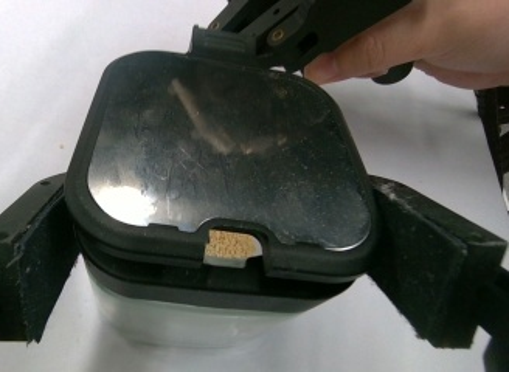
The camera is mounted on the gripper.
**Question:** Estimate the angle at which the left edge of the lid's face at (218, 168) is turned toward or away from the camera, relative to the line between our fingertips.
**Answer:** 7° toward the camera

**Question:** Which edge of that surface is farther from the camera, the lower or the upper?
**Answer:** the upper edge

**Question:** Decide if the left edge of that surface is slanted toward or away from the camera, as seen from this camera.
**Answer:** toward the camera

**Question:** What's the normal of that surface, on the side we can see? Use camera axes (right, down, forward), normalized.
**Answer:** [0.30, -0.54, -0.78]

